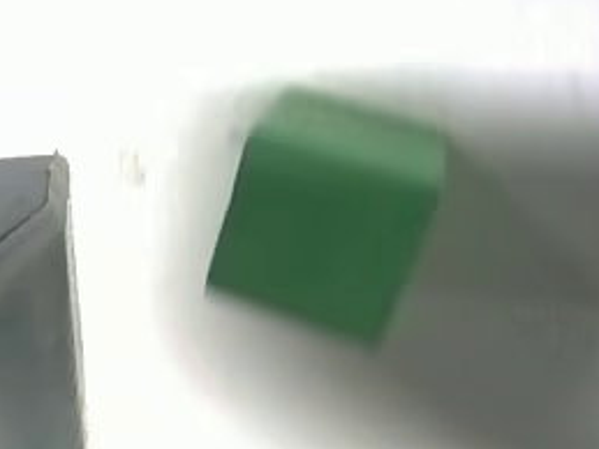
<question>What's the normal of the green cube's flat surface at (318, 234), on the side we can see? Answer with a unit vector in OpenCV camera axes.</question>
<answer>(-0.13, 0.32, -0.94)</answer>
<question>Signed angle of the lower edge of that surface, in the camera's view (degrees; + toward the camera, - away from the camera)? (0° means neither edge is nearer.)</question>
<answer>-19</answer>
